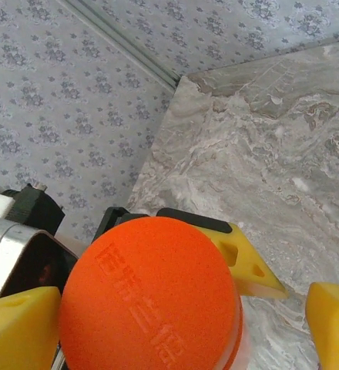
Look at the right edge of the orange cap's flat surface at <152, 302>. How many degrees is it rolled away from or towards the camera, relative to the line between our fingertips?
towards by 5 degrees

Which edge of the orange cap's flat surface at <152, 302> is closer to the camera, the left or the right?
right

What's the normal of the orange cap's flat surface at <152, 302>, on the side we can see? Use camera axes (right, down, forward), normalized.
[-0.14, -0.47, -0.87]

